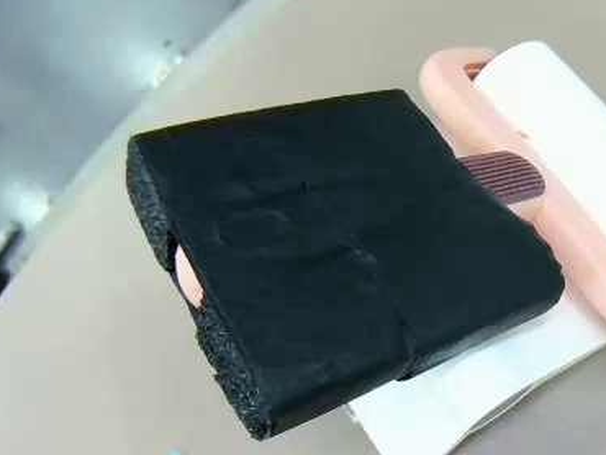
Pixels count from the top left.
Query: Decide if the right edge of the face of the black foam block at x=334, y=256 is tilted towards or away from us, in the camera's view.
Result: Away
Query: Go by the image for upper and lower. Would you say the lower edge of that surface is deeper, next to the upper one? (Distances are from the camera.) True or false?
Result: False
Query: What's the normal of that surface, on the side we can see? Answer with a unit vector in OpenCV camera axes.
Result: (0.18, -0.63, -0.75)
